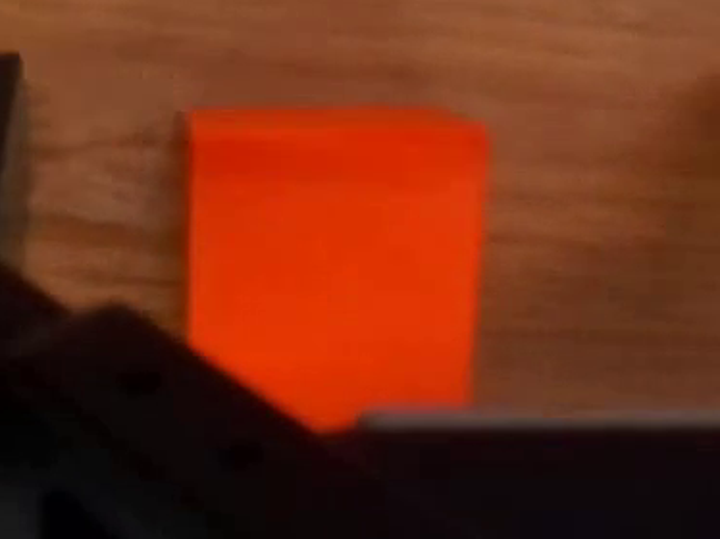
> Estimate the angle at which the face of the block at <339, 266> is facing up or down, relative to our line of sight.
16° down
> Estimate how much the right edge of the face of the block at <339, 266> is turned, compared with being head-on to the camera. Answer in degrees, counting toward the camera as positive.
-7
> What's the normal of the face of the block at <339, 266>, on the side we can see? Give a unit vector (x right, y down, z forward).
[0.13, 0.27, -0.95]
